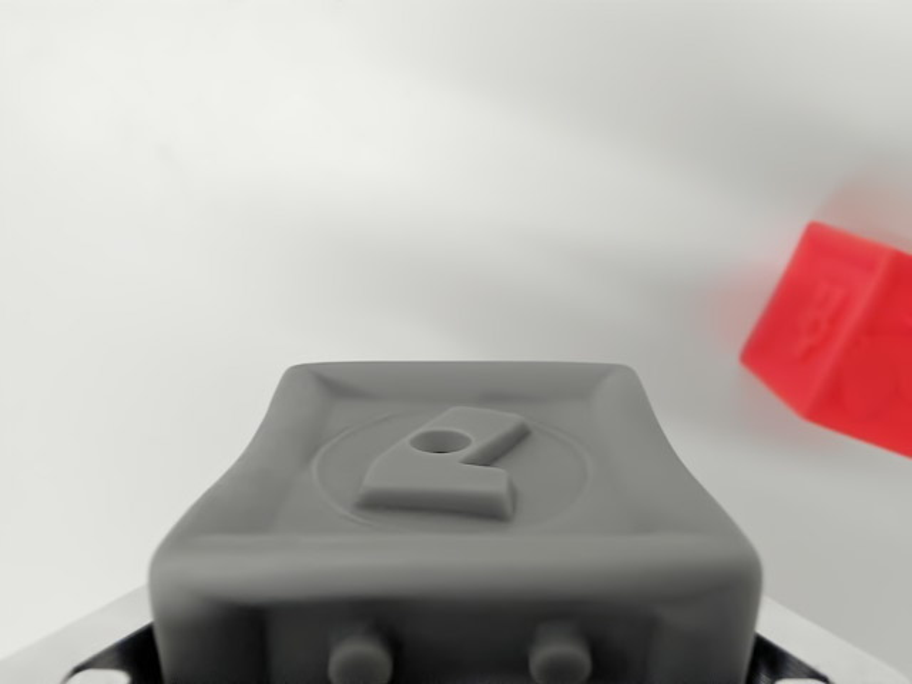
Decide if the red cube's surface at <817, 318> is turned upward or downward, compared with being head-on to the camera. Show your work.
Normal (right, down, forward): (-0.94, -0.34, -0.09)
Result: up
